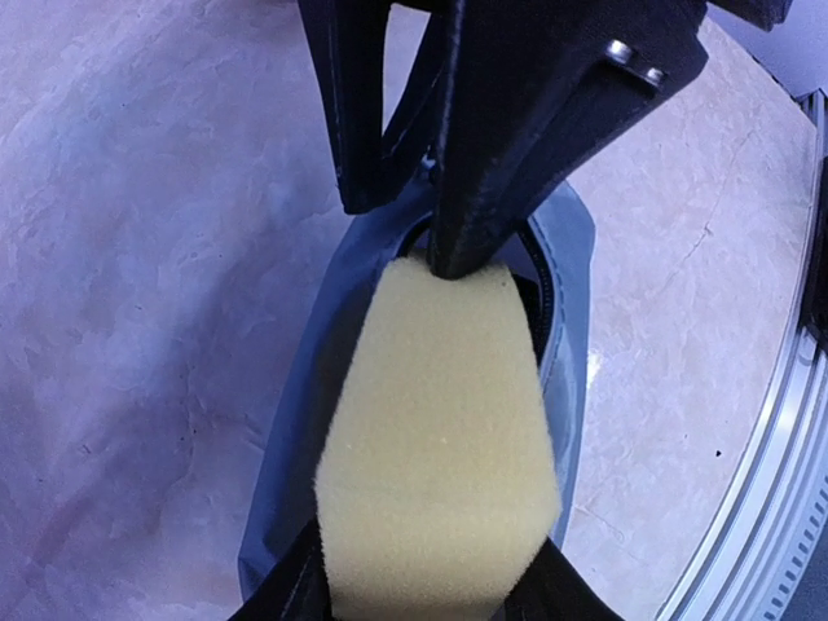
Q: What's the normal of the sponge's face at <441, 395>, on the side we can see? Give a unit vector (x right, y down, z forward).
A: x=0.10, y=-0.81, z=-0.58
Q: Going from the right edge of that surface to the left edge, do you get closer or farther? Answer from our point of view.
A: closer
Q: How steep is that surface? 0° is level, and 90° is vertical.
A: 42°
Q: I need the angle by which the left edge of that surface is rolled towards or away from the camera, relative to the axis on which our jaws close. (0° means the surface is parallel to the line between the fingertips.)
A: 7° towards the camera
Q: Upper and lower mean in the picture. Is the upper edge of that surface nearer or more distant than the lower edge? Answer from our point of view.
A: more distant
